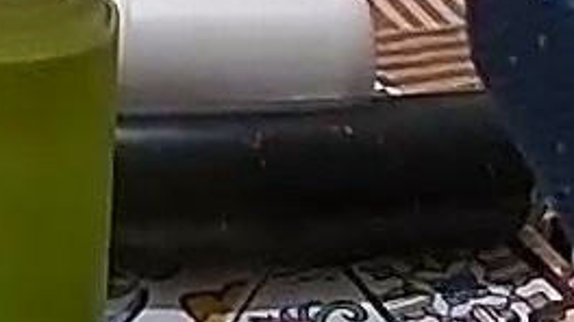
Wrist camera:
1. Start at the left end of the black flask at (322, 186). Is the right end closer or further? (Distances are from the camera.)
Further.
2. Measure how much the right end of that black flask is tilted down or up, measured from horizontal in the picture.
Up by 5°.
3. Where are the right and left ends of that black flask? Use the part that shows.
(531, 162) and (112, 199)
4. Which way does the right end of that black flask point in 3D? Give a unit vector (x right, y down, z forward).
(0.97, -0.05, 0.24)
